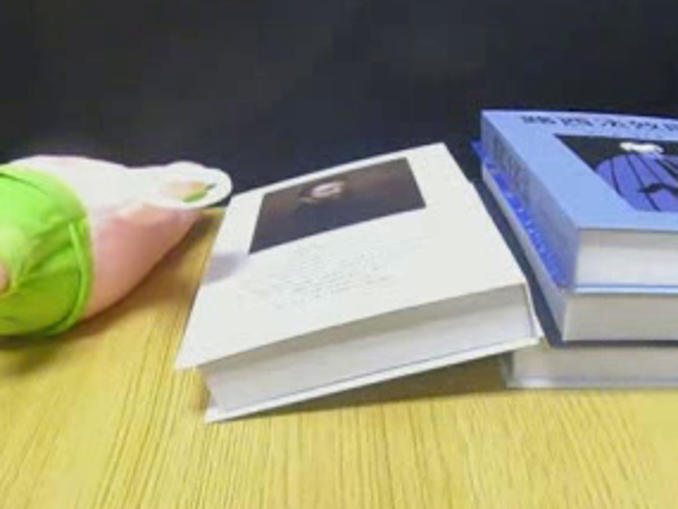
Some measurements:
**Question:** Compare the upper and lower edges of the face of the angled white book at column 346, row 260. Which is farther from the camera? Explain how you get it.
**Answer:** Normal (right, down, forward): (-0.30, -0.87, -0.40)
Result: upper

